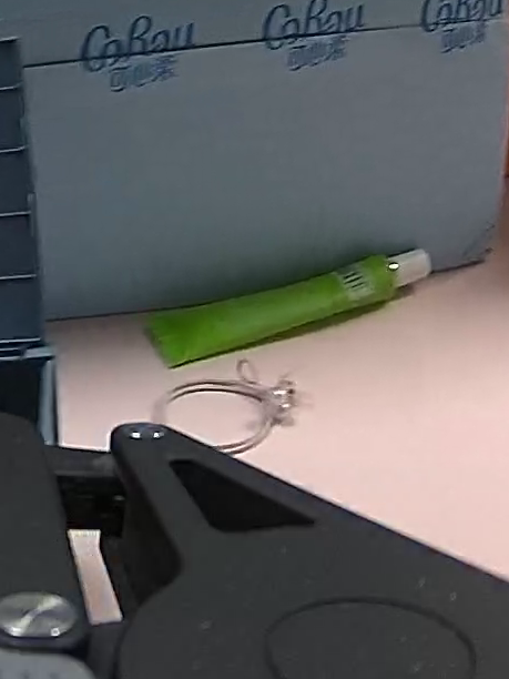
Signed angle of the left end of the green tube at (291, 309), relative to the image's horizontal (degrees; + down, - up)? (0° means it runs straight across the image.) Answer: 17
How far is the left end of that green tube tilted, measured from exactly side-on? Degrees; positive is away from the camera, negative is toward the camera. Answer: -20
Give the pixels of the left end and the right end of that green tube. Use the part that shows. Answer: (149, 348) and (431, 264)
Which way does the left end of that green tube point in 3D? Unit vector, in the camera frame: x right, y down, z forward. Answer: (-0.93, 0.23, -0.28)
